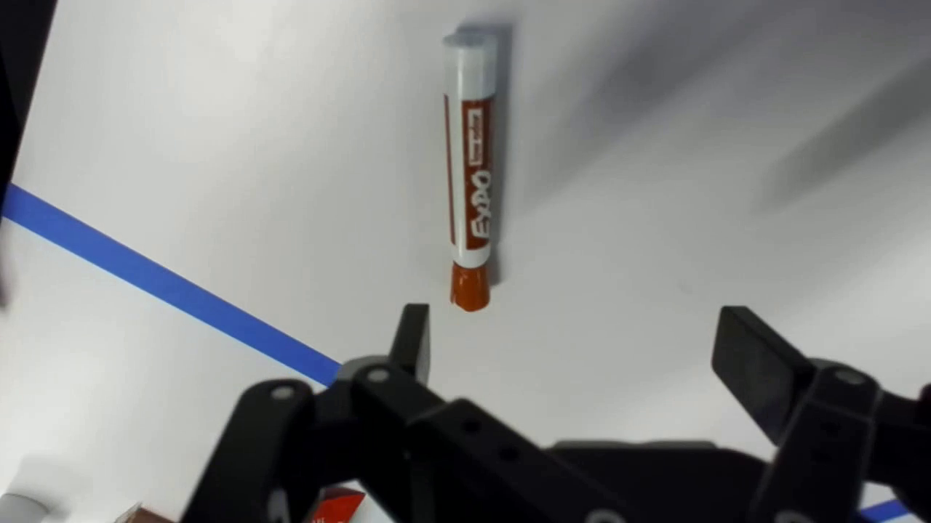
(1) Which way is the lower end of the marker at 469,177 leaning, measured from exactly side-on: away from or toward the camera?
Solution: Away.
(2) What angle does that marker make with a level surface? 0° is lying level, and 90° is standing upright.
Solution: 1 deg.
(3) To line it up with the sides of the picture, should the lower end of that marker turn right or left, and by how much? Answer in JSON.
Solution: {"turn": "none", "degrees": 0}
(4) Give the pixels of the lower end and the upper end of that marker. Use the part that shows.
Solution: 470,311 and 469,32
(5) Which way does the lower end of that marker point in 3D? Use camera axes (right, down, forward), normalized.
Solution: x=0.01, y=0.79, z=0.61
